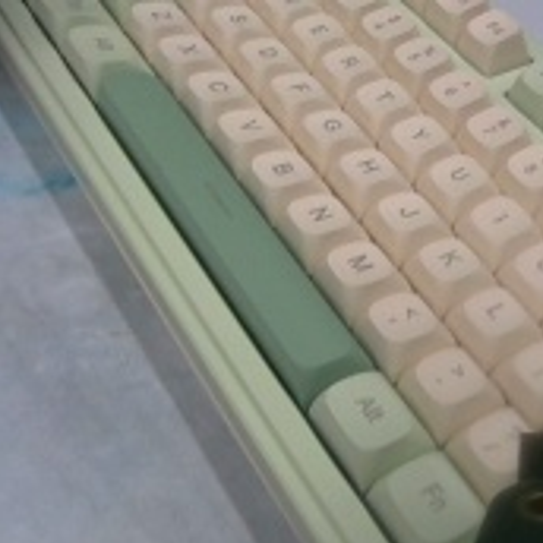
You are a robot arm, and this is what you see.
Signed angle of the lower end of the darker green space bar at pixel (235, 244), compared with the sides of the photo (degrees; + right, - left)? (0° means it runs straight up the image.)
36

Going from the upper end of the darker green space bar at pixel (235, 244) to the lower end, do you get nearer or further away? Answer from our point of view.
Nearer

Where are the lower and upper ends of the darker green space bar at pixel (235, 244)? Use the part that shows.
(339, 386) and (110, 71)

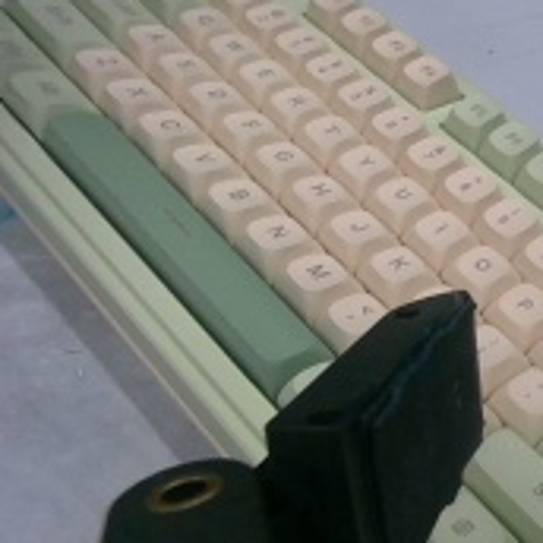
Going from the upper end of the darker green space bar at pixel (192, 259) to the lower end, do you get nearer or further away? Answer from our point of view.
Nearer

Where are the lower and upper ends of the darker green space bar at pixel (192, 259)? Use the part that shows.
(305, 377) and (55, 116)

